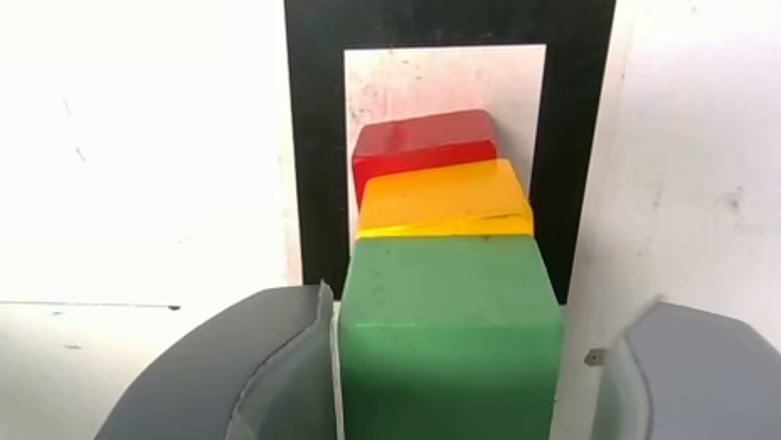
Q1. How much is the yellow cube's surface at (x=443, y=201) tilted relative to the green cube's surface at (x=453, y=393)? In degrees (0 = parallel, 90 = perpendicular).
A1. 78 deg

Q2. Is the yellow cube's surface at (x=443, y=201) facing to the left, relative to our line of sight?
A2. Yes

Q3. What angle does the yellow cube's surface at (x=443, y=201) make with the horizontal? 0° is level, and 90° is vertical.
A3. 87 deg

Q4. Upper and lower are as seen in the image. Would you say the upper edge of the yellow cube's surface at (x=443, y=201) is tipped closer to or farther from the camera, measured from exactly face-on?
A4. Farther

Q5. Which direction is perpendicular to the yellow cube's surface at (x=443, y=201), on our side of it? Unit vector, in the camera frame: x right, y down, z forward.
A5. [-0.12, -0.91, -0.39]

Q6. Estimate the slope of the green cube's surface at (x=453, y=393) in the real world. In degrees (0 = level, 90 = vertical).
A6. 10 deg

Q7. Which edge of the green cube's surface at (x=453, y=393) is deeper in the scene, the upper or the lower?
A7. Lower

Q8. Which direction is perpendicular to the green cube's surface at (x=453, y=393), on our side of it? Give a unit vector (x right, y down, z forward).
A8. [-0.04, 0.19, -0.98]

